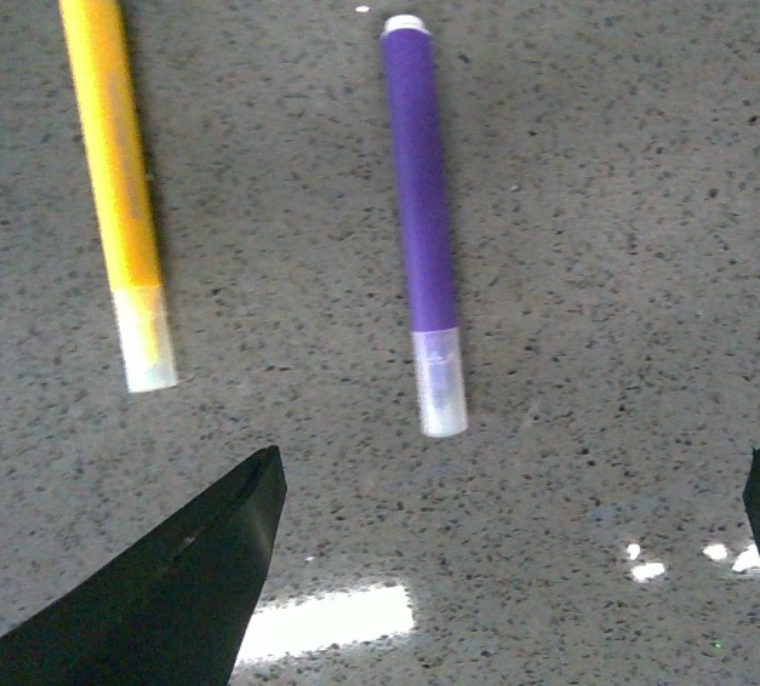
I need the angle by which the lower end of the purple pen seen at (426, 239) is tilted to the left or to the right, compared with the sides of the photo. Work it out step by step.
Ends: lower (445, 436); upper (404, 15)
Result: Right by 6°
